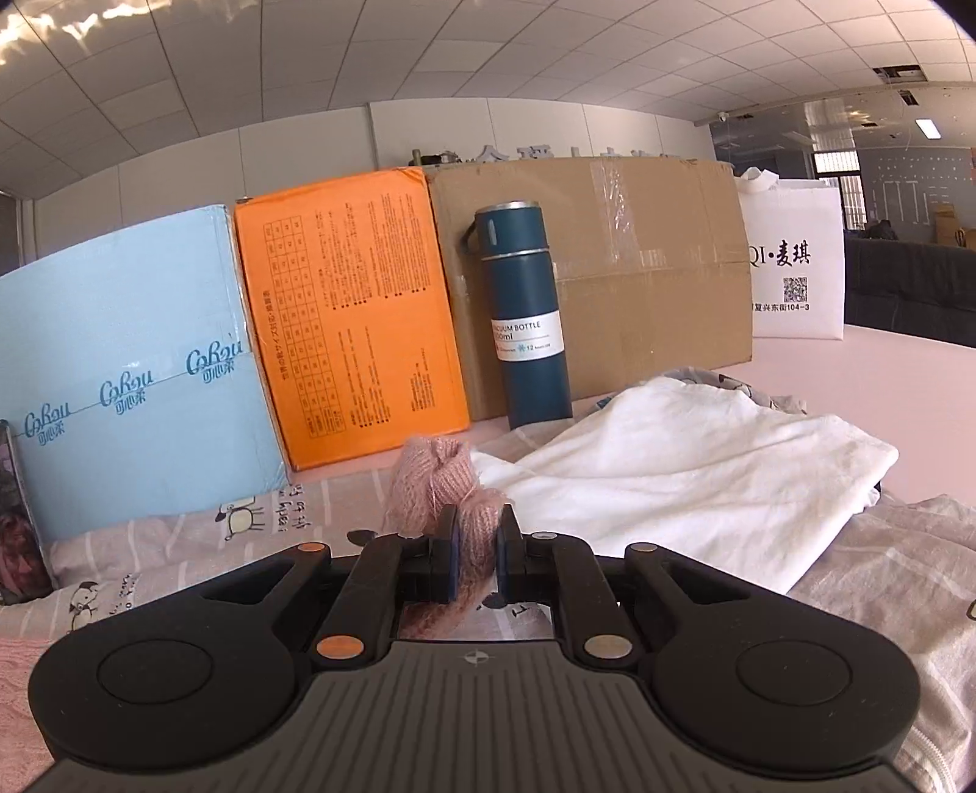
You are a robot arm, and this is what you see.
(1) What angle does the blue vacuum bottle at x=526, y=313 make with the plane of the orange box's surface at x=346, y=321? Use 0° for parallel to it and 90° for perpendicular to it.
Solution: 2 degrees
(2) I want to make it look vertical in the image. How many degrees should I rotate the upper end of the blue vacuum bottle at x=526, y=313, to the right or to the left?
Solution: Turn it 8 degrees right
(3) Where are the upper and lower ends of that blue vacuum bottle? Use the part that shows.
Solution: x=510, y=202 and x=540, y=425
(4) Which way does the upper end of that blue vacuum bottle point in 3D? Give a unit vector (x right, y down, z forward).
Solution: x=-0.14, y=-0.95, z=-0.29
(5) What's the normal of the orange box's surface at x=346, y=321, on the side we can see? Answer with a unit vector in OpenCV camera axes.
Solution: x=0.27, y=0.21, z=-0.94
